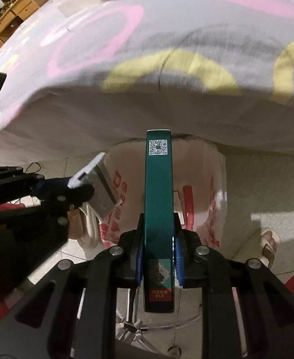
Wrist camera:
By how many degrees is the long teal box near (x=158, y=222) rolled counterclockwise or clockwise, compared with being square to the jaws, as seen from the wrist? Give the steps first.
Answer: Ends: upper (x=159, y=129); lower (x=158, y=313)
Axis, lower to upper (right, down, forward): x=0.03, y=-0.93, z=0.37
Fingers: x=0.07, y=-0.27, z=0.96
Result: 0°.
